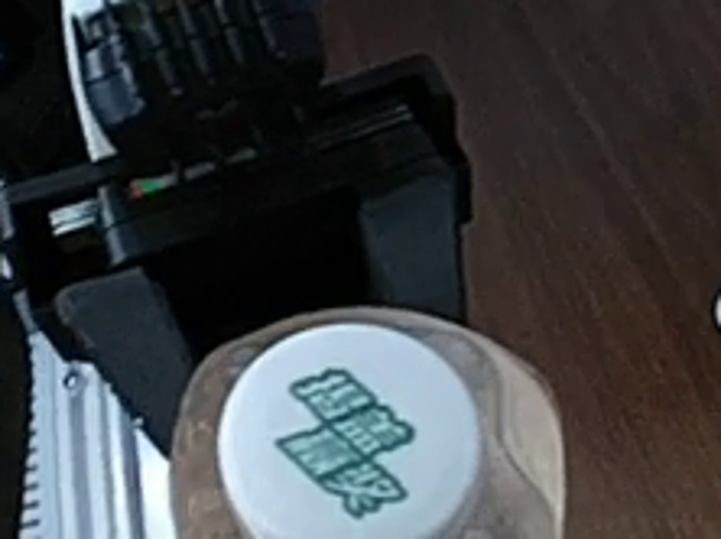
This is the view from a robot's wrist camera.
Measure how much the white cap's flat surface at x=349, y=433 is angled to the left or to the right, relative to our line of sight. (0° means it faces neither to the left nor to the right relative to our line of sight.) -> Left by 8°
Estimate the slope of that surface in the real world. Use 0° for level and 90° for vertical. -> 16°
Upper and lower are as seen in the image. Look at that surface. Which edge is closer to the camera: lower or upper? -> Lower
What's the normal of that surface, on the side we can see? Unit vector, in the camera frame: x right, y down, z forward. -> x=-0.13, y=-0.36, z=-0.92
